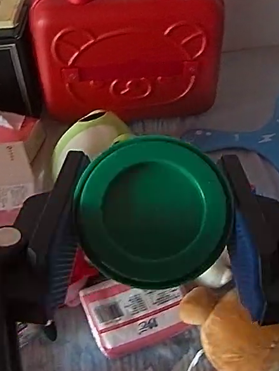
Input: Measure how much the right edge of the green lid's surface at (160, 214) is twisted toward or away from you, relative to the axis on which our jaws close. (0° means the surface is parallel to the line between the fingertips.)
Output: toward by 5°
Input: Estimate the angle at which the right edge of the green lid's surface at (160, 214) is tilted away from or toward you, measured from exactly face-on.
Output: toward by 2°
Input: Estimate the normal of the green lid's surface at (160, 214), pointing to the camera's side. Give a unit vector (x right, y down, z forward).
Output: x=-0.09, y=0.05, z=-0.99
